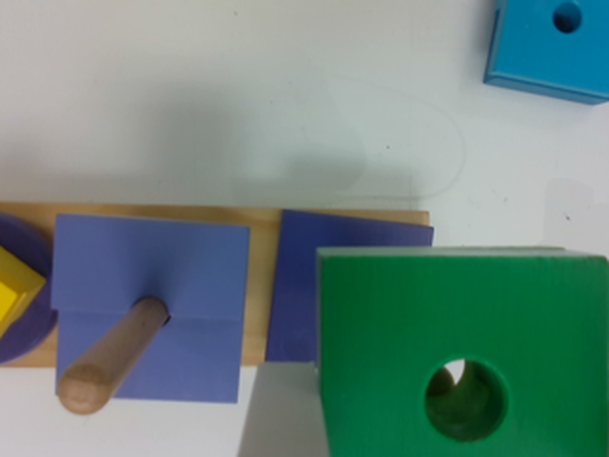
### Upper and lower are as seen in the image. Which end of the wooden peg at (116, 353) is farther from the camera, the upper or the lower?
Upper.

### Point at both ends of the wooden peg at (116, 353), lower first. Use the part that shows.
(68, 409) and (160, 301)

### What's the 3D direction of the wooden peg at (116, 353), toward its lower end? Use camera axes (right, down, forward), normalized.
x=0.07, y=0.09, z=-0.99

